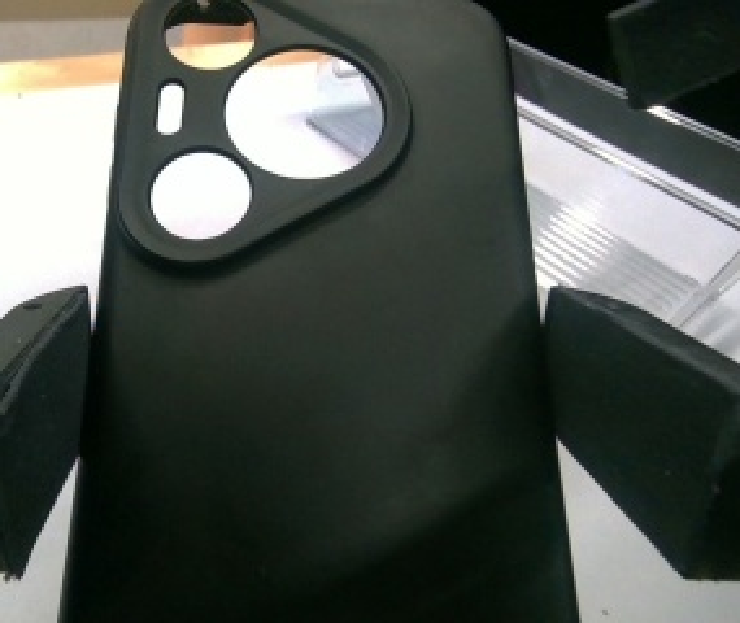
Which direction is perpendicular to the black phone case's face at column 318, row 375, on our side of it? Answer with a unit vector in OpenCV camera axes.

x=0.19, y=-0.28, z=-0.94

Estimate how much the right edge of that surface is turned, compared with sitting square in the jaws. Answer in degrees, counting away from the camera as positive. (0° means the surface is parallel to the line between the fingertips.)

0

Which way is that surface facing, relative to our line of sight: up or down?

up

